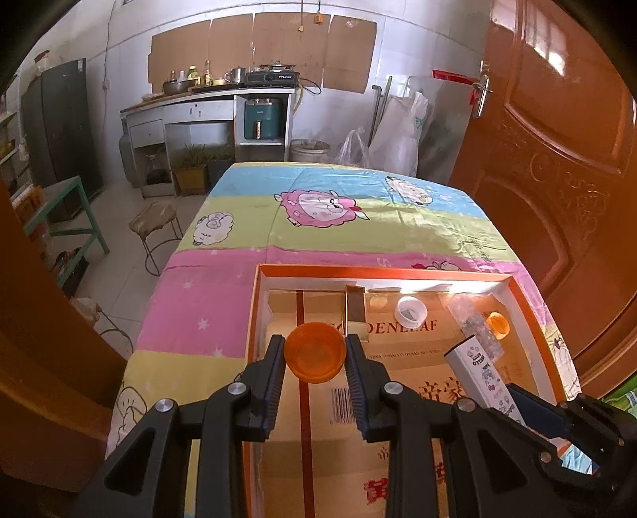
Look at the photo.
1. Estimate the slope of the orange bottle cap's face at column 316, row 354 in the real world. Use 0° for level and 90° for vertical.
25°
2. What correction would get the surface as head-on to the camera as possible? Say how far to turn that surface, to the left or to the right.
Turn it 5° right
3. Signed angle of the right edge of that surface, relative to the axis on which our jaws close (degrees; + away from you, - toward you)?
-6
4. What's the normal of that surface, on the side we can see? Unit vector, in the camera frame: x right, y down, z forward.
x=-0.08, y=-0.43, z=-0.90
